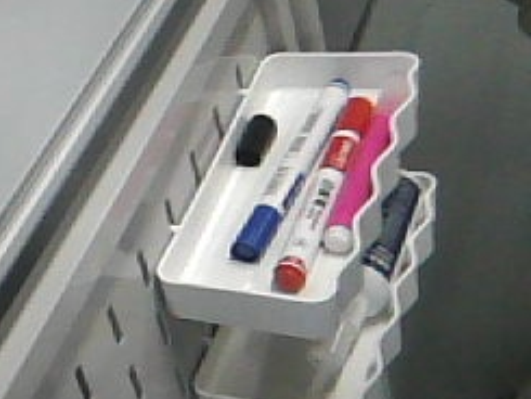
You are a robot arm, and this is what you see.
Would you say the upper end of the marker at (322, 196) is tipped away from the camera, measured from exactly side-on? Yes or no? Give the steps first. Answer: Ends: upper (361, 97); lower (284, 292)
Axis, lower to upper (right, down, forward): x=0.26, y=-0.67, z=0.69
Result: yes
